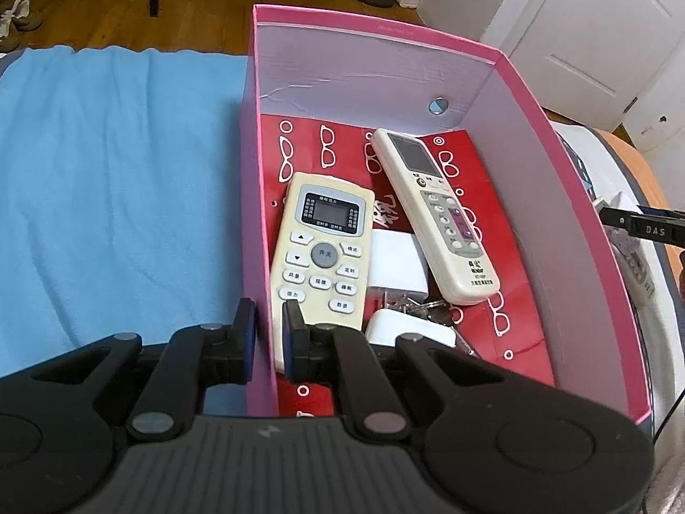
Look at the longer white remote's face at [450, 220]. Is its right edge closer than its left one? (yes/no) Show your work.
Normal (right, down, forward): x=0.43, y=-0.54, z=-0.73
Result: no
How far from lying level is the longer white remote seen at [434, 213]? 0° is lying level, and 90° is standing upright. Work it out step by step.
Ends: lower [479, 304]; upper [384, 125]
Axis, upper to lower (right, down, forward): x=0.32, y=0.84, z=-0.43
Up: x=0.32, y=-0.44, z=-0.84
Result: 5°
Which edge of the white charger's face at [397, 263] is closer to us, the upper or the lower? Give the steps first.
Normal (right, down, forward): x=0.31, y=-0.47, z=-0.83
Result: the lower edge
